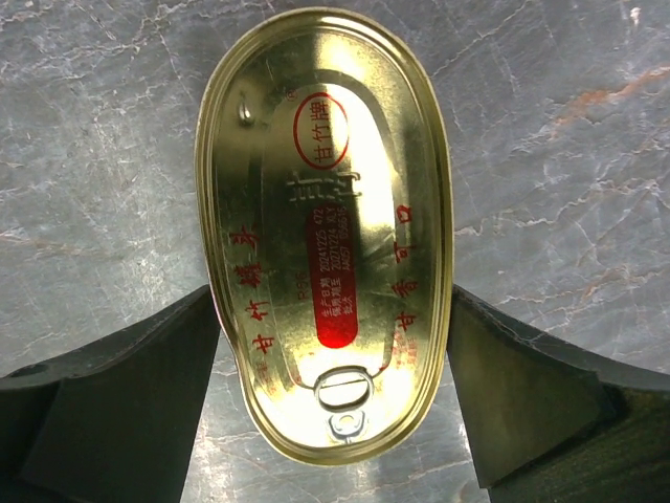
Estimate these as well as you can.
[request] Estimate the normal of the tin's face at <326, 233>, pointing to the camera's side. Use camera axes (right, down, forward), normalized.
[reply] x=0.08, y=0.23, z=-0.97
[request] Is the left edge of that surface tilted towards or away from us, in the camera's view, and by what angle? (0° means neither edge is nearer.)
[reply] towards us by 3 degrees
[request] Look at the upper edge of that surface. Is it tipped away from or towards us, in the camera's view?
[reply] towards us
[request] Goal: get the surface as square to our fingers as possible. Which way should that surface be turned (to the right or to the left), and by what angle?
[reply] turn it to the left by 5 degrees
